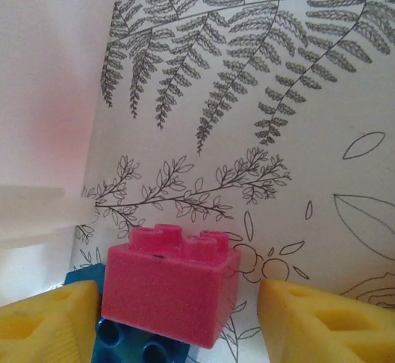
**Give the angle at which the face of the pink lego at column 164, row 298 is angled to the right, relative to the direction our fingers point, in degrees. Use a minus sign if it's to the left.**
-20

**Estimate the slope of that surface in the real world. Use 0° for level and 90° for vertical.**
4 degrees

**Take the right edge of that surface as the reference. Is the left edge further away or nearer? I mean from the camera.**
further away

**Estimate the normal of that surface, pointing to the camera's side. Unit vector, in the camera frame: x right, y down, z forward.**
x=-0.24, y=-0.03, z=-0.97

